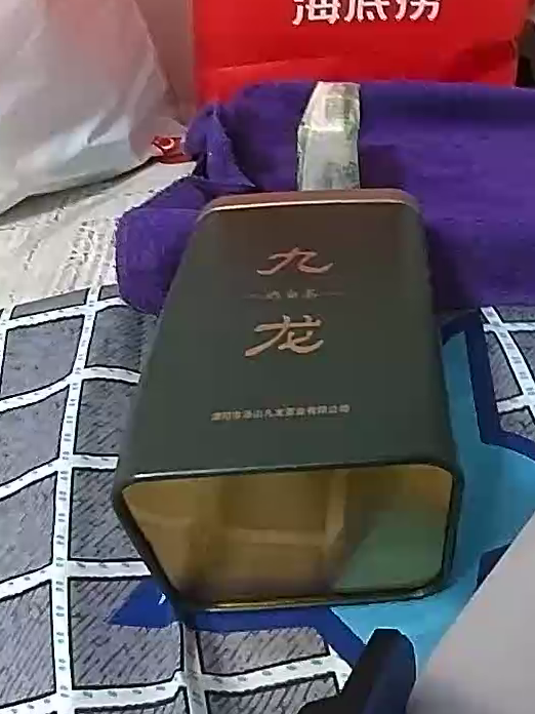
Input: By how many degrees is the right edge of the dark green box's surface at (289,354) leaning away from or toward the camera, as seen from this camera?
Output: Toward the camera by 8 degrees
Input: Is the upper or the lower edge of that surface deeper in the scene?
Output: The upper edge
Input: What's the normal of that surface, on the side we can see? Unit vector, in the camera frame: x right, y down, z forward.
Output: [-0.12, -0.74, -0.66]
